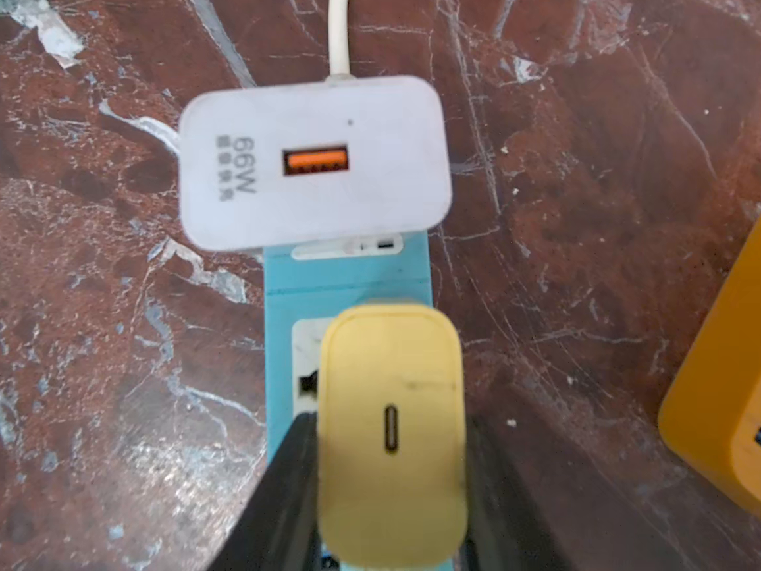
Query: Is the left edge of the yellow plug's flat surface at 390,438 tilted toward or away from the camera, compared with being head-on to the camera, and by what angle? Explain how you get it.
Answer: Normal (right, down, forward): [-0.05, 0.01, -1.00]
Result: 2 degrees away from the camera.
